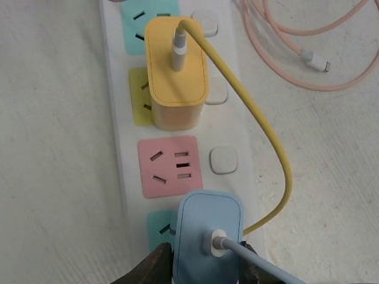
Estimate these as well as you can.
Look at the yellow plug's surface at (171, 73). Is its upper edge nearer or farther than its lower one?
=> farther
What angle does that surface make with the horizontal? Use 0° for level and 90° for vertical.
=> 6°
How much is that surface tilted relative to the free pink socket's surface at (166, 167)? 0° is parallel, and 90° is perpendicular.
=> 5°
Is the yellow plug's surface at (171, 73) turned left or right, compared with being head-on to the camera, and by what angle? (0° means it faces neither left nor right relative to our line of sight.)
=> left by 4°
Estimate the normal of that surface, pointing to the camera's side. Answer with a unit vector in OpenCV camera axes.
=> [-0.03, -0.20, -0.98]
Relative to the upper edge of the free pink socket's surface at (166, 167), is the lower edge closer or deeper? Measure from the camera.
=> closer
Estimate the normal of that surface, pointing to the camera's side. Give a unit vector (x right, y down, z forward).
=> [0.02, -0.27, -0.96]
